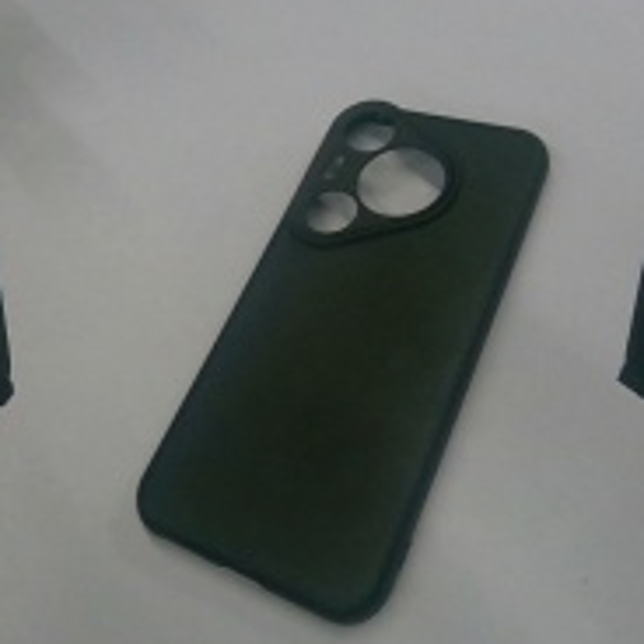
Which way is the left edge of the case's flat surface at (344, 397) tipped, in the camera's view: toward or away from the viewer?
away from the viewer

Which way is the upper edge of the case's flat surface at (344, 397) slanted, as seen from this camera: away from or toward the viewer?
away from the viewer

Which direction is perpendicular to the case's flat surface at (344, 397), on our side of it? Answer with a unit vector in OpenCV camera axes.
x=-0.21, y=-0.47, z=-0.86

